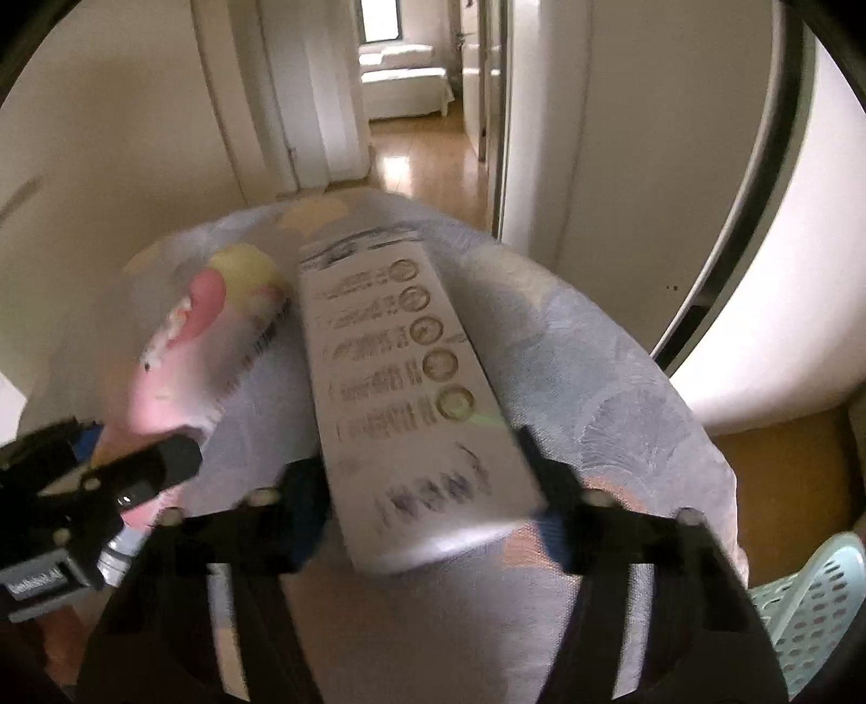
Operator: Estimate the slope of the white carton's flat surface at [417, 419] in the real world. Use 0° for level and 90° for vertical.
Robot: 2°.
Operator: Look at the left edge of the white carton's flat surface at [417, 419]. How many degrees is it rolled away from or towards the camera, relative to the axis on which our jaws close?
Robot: 4° away from the camera.
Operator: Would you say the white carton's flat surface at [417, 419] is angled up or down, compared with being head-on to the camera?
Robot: Up.
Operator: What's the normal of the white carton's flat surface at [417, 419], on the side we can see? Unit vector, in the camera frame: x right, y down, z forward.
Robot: [-0.07, -0.53, -0.84]
